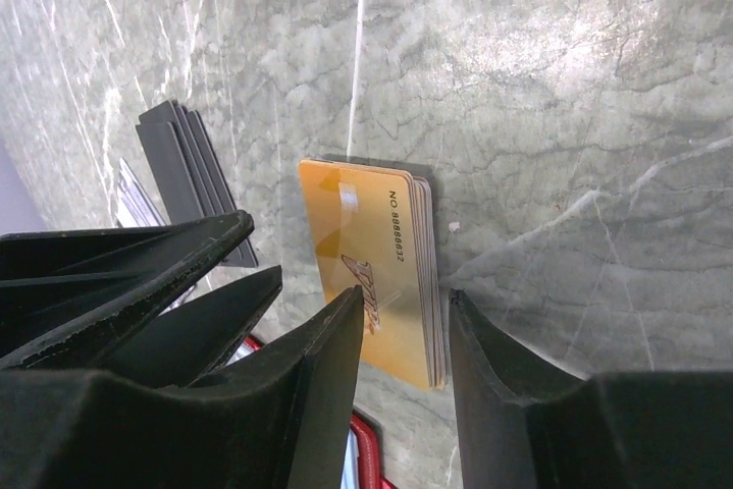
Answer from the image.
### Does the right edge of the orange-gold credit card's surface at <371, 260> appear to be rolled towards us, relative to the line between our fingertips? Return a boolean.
true

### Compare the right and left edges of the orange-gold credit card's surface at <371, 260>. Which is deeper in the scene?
left

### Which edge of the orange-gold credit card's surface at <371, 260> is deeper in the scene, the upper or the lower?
lower

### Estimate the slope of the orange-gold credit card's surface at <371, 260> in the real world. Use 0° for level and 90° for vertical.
1°

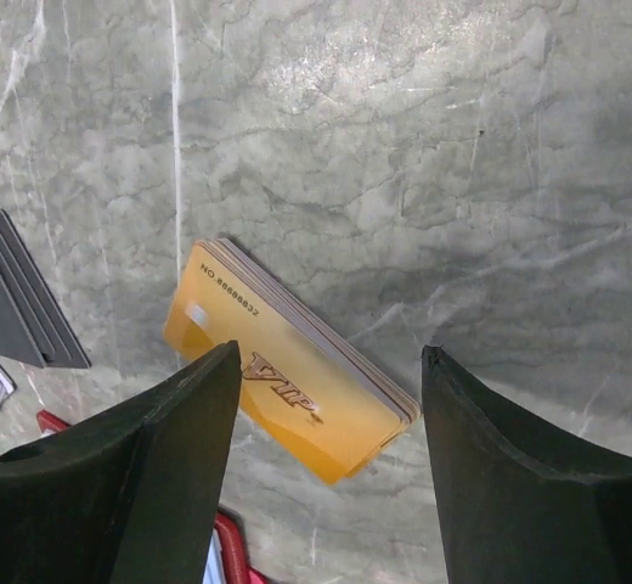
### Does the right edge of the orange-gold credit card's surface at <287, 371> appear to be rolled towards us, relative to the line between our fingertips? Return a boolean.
true

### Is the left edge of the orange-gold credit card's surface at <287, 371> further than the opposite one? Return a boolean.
true

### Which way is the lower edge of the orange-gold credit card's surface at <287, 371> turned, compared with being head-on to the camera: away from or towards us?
away

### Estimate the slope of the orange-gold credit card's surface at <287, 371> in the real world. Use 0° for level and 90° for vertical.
1°

